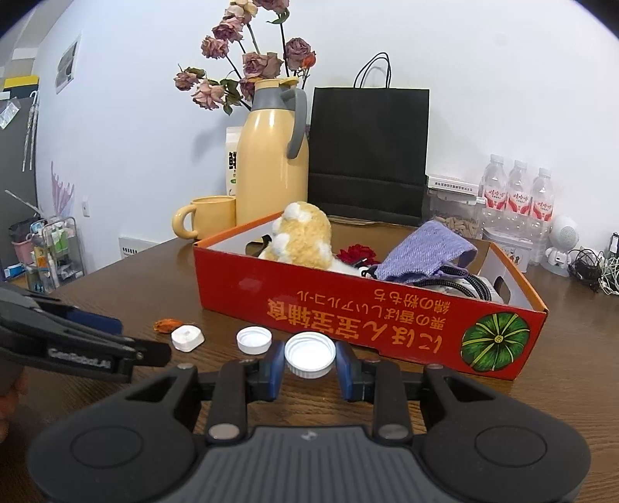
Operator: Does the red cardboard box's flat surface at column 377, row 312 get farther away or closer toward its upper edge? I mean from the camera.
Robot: Closer
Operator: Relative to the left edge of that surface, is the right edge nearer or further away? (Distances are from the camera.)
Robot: Nearer
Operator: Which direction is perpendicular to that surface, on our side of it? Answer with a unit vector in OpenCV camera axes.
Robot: (-0.37, 0.33, -0.87)
